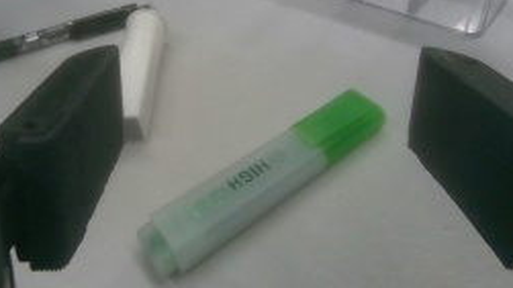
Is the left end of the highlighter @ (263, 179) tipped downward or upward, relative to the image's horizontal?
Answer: down
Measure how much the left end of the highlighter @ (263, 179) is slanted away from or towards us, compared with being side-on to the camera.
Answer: 23 degrees towards
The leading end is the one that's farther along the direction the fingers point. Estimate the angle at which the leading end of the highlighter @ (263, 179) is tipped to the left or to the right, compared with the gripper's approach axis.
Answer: 57 degrees right
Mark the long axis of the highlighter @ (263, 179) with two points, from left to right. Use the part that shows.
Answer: (143, 261) and (377, 101)
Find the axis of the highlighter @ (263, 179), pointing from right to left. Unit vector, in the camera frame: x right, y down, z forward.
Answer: (-0.78, 0.49, -0.39)
